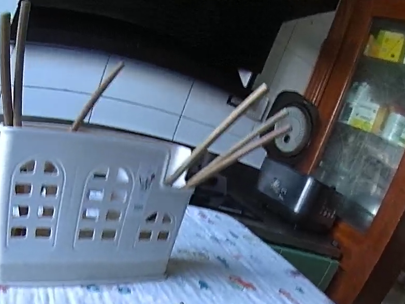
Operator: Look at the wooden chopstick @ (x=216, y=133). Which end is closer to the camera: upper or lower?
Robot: The upper end
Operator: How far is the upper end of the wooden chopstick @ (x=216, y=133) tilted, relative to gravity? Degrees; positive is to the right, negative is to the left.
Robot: 24
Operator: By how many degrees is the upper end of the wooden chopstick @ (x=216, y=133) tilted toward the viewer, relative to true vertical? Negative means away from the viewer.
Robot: 12
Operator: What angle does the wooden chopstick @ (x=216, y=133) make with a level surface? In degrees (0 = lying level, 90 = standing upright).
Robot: 64°
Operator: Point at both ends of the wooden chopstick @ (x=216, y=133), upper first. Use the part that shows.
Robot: (x=267, y=85) and (x=167, y=185)
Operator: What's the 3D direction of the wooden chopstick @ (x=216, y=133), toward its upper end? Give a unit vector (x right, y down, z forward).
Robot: x=0.65, y=-0.72, z=-0.25
